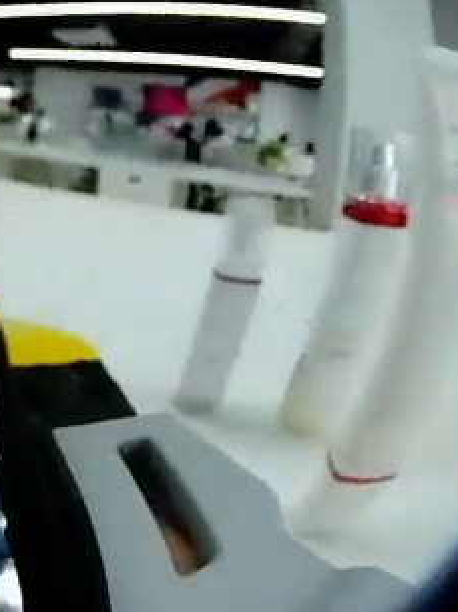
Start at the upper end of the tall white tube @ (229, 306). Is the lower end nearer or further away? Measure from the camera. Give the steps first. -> Ends: lower (190, 413); upper (254, 195)
Axis, upper to lower (right, down, forward): [-0.24, 0.93, 0.28]
Result: further away
